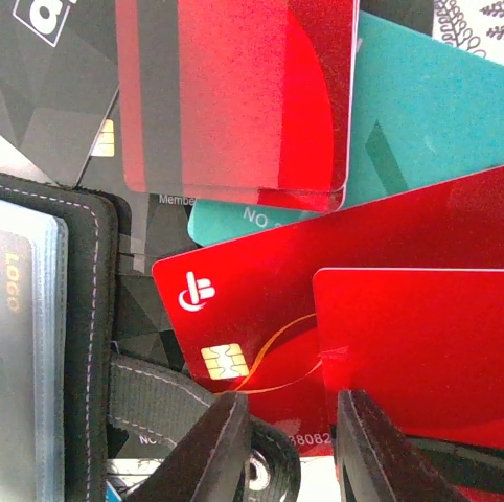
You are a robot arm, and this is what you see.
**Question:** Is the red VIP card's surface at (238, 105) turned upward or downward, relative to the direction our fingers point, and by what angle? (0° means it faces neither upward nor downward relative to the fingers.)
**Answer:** 14 degrees upward.

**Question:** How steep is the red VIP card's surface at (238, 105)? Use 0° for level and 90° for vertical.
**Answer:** 2 degrees.

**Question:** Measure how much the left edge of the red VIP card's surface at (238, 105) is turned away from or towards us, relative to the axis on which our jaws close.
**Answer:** 20 degrees away from us.

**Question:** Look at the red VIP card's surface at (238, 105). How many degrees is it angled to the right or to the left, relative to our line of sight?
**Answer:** 29 degrees to the left.

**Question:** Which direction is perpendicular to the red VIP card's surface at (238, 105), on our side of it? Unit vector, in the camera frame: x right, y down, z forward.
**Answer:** [-0.45, 0.18, -0.87]

